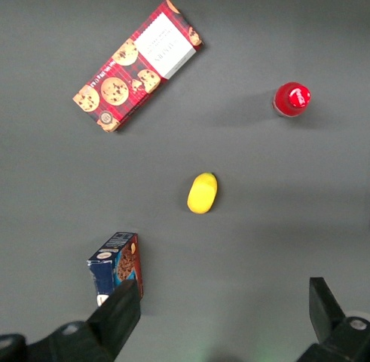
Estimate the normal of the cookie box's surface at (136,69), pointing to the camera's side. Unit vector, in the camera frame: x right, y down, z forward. [-0.18, 0.24, -0.95]
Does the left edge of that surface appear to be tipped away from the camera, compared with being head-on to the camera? yes
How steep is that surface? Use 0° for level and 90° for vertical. 1 degree
